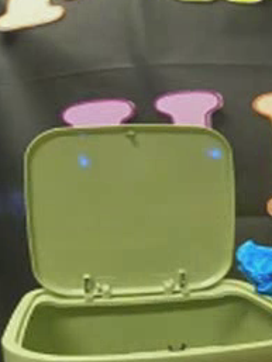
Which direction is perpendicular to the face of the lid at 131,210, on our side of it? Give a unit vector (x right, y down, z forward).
x=0.17, y=0.09, z=-0.98
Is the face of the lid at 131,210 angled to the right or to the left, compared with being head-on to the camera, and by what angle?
9° right
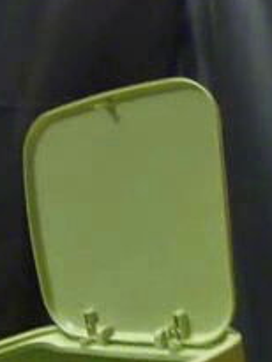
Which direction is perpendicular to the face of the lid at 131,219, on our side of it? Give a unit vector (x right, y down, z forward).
x=-0.63, y=0.03, z=-0.77
